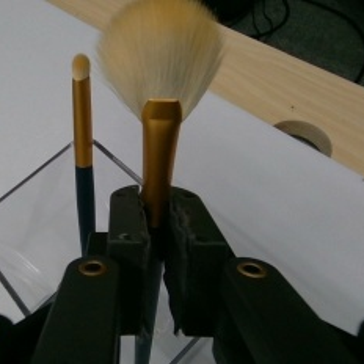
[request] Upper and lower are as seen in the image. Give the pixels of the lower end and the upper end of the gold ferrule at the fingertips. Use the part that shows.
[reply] x=152, y=226 and x=165, y=98
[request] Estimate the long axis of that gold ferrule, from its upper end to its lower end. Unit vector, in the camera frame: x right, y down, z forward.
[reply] (-0.12, 0.92, 0.36)
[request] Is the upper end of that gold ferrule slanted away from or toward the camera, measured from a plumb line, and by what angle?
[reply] Away from the camera by 37 deg.
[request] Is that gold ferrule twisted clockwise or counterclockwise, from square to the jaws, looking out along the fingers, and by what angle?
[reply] Clockwise by 3 deg.
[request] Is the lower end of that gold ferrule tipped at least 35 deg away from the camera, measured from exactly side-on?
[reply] No.
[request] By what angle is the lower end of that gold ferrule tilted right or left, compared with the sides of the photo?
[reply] Left by 6 deg.
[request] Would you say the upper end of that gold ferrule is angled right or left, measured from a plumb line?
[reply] Right.
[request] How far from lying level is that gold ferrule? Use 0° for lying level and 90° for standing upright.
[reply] 52 deg.
